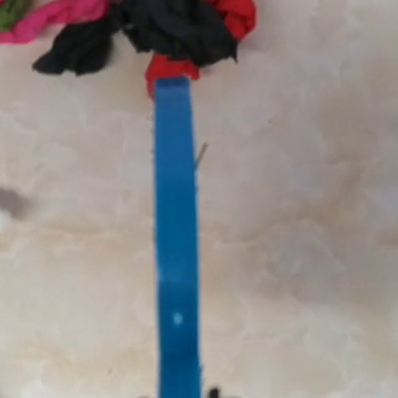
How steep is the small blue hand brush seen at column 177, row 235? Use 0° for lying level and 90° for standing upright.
19 deg
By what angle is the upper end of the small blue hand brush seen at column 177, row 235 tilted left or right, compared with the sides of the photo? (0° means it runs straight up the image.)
2 deg left
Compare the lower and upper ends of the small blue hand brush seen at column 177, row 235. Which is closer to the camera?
the upper end
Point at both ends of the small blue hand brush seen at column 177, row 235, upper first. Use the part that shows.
column 171, row 78 and column 182, row 397
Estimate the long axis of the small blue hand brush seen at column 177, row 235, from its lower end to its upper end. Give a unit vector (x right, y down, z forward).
[-0.03, -0.97, -0.23]
